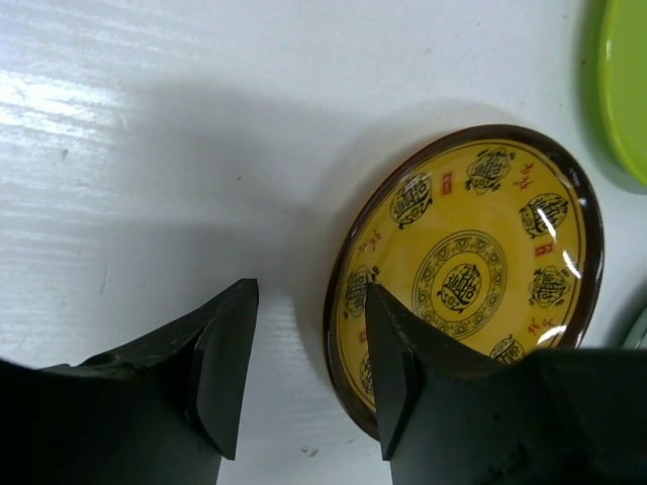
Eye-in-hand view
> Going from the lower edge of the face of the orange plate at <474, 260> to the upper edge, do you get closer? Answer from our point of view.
Yes
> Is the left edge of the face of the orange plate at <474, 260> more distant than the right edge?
No
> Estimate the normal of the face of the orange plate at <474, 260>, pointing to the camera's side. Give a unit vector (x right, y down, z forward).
[0.35, 0.24, -0.91]
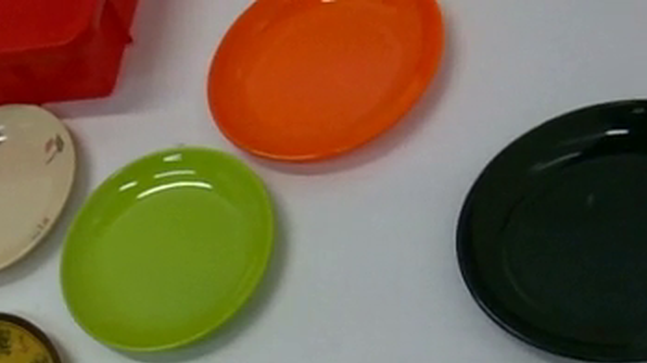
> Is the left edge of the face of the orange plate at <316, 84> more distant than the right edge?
Yes
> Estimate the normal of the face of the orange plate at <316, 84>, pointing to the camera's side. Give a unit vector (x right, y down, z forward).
[-0.17, -0.55, -0.82]
